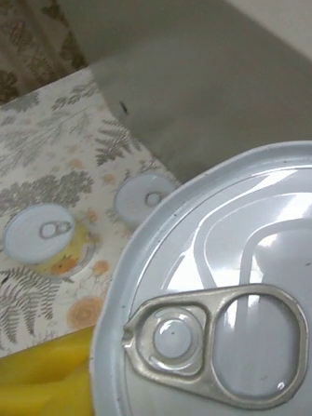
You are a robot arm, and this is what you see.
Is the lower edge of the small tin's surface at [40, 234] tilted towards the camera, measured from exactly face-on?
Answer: yes
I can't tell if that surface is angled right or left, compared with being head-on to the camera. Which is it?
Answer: left
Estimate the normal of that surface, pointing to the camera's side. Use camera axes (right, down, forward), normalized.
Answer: [-0.23, -0.45, -0.86]
